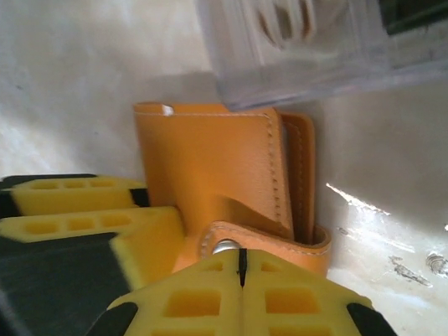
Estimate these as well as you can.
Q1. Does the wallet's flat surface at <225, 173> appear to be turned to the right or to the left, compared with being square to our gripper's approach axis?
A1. Left.

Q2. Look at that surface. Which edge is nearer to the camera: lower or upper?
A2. Upper.

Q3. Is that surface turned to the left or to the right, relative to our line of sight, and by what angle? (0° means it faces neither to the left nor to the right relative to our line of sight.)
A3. 41° left.

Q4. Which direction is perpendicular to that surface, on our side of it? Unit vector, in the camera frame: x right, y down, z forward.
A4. [-0.62, 0.31, -0.72]

